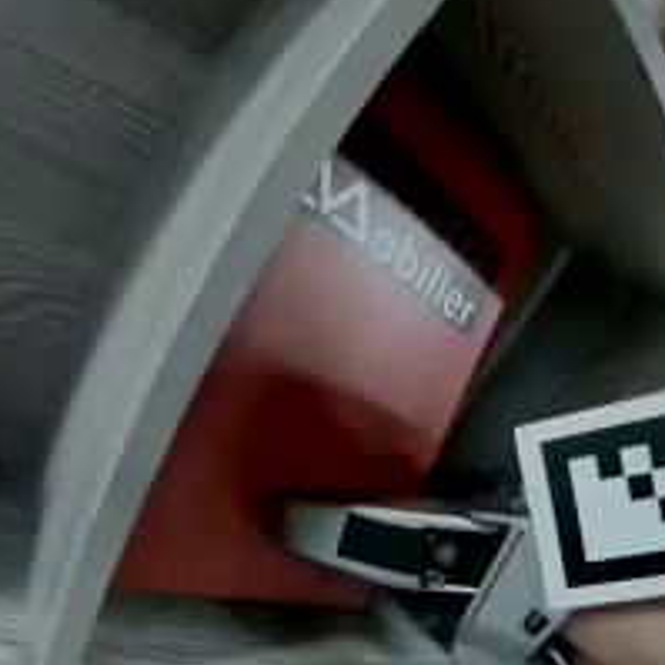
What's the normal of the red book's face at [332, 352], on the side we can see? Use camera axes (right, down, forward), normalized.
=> [0.51, 0.11, -0.85]
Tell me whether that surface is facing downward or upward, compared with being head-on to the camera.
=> Down.
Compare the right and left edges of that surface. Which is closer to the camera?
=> Left.
